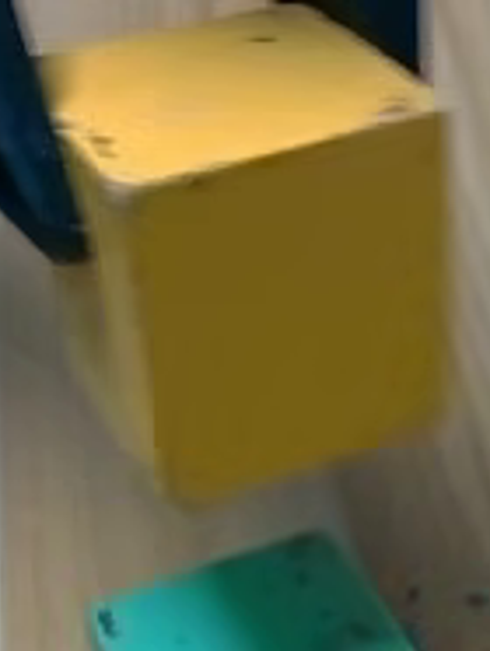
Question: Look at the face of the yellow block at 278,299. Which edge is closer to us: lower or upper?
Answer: upper

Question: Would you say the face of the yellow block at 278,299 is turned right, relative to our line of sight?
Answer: yes

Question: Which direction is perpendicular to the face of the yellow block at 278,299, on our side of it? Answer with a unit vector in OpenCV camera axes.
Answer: (0.28, 0.31, -0.91)

